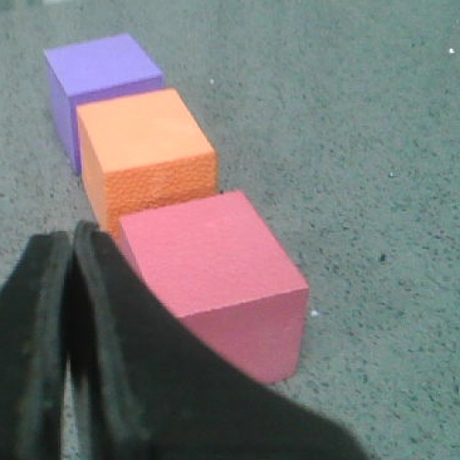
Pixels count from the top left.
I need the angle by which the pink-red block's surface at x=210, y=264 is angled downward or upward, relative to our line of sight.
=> 42 degrees up.
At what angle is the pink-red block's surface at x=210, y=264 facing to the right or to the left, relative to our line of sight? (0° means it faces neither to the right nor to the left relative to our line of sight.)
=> 3 degrees right.
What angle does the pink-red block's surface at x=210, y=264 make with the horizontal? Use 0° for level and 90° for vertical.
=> 1 degree.
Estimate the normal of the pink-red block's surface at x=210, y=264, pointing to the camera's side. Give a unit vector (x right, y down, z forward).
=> [0.06, -0.71, -0.71]
